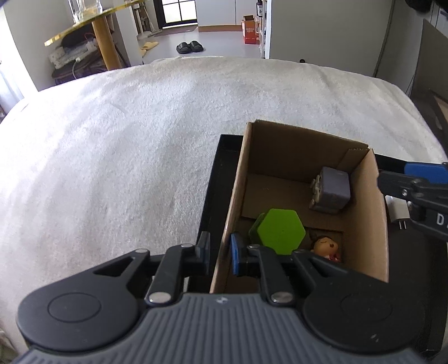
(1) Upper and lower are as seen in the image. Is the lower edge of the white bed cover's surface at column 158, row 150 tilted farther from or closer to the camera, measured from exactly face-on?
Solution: Closer
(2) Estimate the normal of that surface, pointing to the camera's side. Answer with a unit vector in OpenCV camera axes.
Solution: x=-0.05, y=-0.58, z=-0.81
